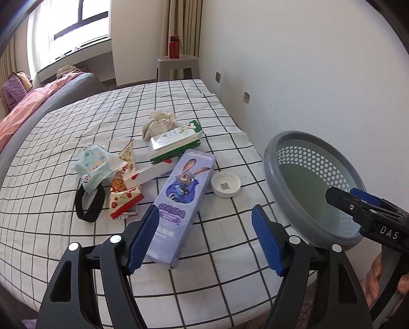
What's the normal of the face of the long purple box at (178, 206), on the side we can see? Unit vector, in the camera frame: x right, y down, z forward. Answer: [0.07, -0.69, -0.72]
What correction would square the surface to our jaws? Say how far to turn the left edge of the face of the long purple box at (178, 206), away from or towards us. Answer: turn it 3° away from us
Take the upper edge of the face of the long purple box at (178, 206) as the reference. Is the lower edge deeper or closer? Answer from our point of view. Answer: closer
